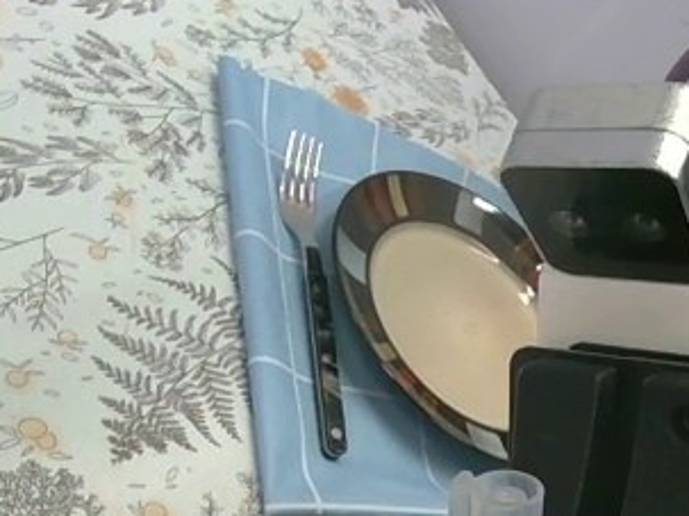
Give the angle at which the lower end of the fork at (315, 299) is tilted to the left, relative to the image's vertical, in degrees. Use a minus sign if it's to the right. -8
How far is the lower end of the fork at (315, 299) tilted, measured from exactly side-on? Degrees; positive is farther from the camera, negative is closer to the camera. -39
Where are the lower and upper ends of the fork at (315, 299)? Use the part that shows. (339, 457) and (290, 130)
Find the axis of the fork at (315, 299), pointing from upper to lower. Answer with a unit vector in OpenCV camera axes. x=0.12, y=0.75, z=-0.65
